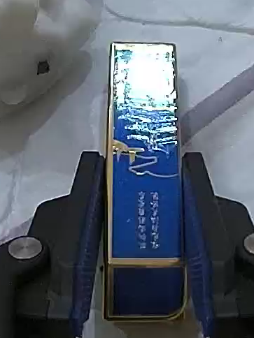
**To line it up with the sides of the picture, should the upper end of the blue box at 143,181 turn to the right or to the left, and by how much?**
Turn it 1° right.

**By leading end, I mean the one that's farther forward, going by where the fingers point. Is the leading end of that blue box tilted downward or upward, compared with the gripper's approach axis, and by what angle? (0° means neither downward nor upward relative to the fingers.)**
41° up.

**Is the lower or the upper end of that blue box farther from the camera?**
Upper.

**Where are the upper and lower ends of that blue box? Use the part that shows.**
142,42 and 144,319

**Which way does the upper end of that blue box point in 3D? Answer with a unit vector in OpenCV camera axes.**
[0.01, -0.94, 0.34]

